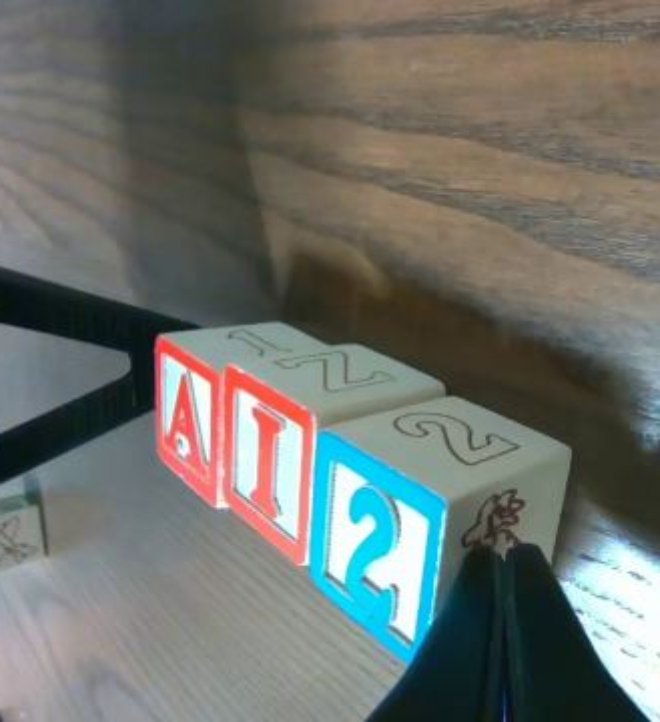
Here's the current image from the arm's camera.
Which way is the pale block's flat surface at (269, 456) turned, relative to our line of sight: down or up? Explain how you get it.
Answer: Normal (right, down, forward): [-0.82, 0.07, -0.57]
Result: Down
